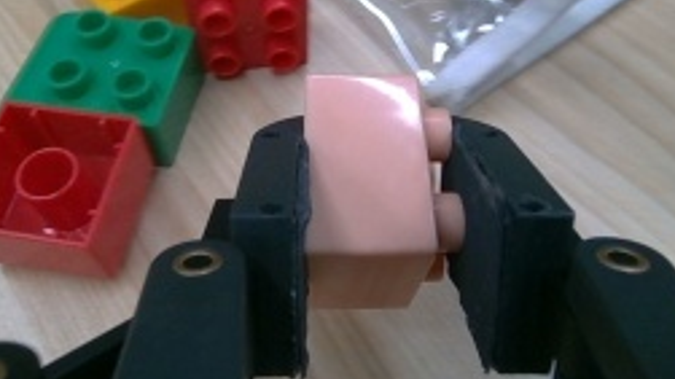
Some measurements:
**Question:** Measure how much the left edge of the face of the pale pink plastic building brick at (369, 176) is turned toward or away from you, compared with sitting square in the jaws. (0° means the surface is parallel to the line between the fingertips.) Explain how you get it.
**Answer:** Normal (right, down, forward): x=0.00, y=-0.42, z=-0.91
Line between the fingertips: x=1.00, y=0.00, z=0.02
Result: 1° away from me.

